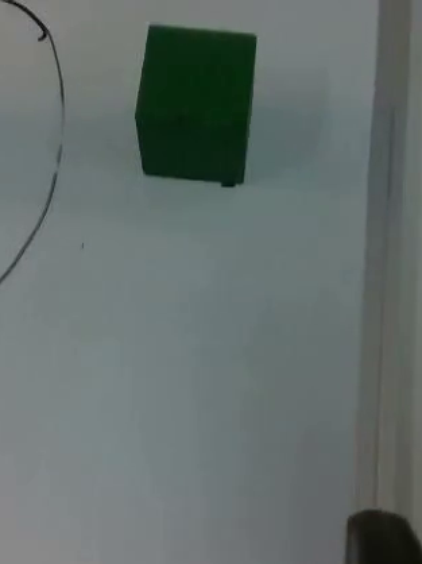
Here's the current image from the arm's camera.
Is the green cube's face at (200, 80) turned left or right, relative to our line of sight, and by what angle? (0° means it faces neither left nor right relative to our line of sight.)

left by 1 degree

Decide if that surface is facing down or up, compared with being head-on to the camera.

up

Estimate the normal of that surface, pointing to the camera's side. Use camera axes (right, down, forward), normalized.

x=-0.01, y=-0.39, z=-0.92

